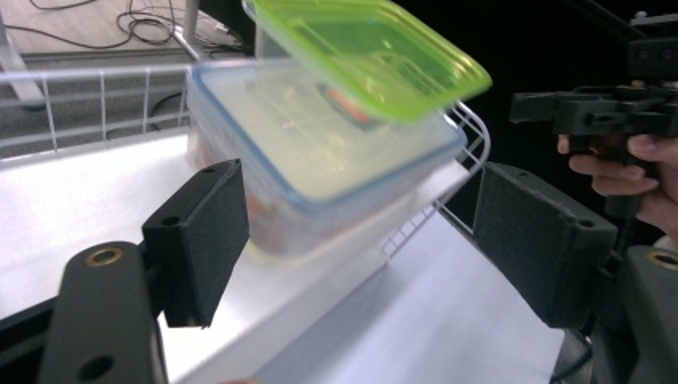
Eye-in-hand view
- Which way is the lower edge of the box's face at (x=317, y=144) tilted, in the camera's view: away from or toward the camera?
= toward
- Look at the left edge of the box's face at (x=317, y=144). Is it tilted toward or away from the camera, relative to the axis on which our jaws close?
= toward
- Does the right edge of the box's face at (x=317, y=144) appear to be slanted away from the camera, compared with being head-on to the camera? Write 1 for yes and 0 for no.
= 1
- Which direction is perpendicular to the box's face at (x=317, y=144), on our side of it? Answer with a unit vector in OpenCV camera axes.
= [0.41, -0.60, -0.69]
